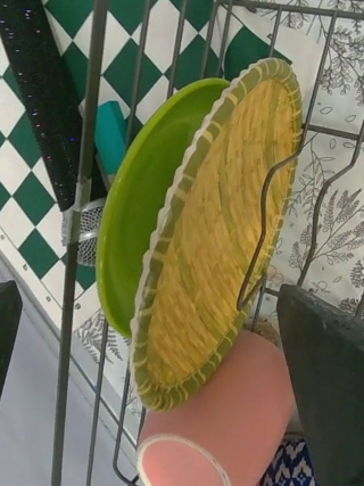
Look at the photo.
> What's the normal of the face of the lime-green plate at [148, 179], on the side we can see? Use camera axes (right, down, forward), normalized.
(0.80, 0.37, -0.48)
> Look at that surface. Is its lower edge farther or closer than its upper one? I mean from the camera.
Farther.
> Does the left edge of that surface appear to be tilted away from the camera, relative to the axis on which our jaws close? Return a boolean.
False
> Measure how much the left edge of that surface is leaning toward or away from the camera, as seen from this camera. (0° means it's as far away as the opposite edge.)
53° toward.
